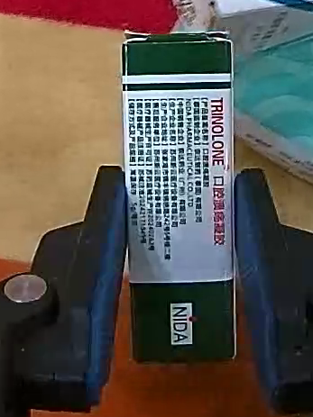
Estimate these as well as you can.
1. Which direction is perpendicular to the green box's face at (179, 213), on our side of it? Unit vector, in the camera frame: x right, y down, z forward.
[-0.01, 0.20, -0.98]
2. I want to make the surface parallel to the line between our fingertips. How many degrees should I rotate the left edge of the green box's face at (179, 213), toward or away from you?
Turn it away from me by 1 degree
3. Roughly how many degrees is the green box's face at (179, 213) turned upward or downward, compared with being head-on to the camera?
Downward by 12 degrees
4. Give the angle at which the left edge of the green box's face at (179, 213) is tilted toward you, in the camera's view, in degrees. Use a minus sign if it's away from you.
2
